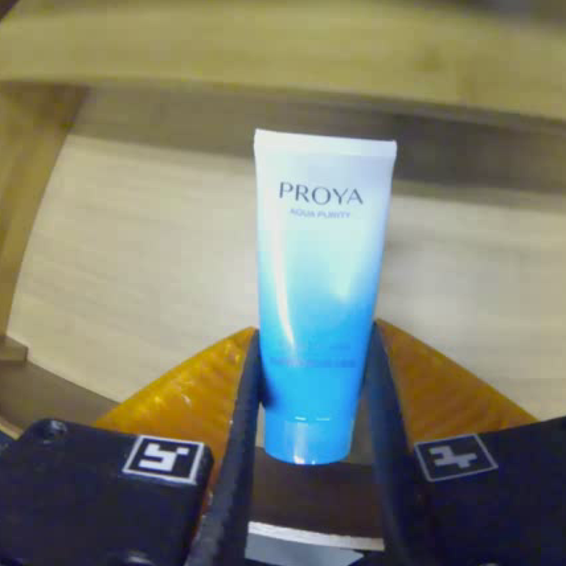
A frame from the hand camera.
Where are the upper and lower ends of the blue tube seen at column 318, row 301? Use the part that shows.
column 329, row 132 and column 306, row 465

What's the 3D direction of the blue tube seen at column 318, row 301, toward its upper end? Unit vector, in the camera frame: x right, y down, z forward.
(0.04, -0.94, -0.34)

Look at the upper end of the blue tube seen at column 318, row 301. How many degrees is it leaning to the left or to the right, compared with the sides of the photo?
to the right by 4°

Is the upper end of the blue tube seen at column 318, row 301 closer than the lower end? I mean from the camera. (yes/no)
yes

